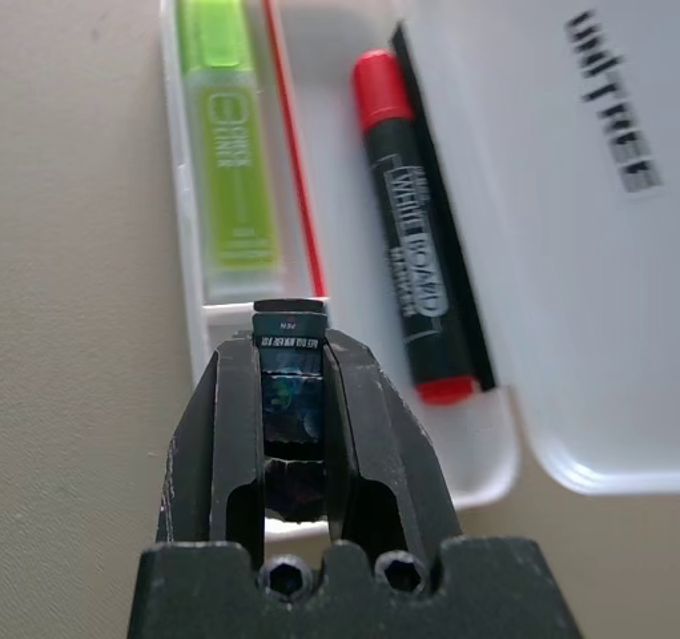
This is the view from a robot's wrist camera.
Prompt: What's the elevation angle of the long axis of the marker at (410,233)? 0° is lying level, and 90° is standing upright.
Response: 0°

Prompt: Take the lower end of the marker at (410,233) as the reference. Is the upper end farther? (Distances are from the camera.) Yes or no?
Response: Yes

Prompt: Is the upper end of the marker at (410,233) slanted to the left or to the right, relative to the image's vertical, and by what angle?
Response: 12° to the left

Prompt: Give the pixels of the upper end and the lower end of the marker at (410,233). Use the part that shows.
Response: (371,51) and (445,405)

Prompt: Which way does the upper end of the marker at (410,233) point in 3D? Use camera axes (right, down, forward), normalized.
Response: [-0.14, -0.95, 0.28]

